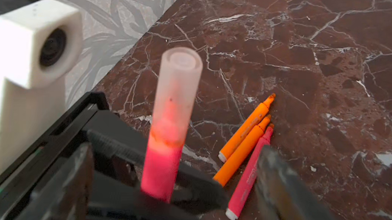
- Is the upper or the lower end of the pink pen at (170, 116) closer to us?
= The upper end
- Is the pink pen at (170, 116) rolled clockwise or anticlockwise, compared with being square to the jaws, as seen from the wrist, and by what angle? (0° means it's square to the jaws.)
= 10° clockwise
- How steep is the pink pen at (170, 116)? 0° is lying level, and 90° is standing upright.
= 55°
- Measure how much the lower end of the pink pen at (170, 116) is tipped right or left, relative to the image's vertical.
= 11° left
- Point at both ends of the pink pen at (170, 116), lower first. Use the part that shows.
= (154, 198) and (184, 47)
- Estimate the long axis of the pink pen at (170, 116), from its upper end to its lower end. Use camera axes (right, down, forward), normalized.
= (-0.21, 0.76, 0.62)
